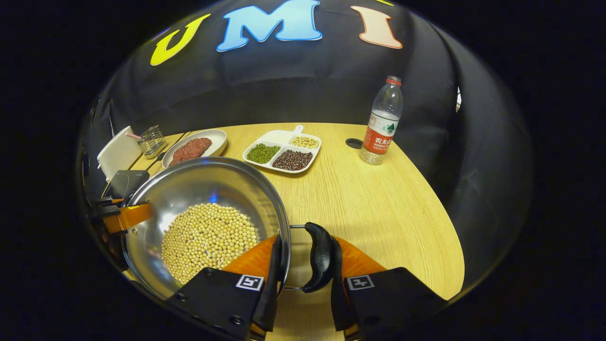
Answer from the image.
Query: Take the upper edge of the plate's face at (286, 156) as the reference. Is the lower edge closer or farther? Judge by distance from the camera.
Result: closer
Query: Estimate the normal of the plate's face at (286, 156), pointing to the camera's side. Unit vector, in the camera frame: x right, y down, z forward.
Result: (0.00, -0.73, -0.69)
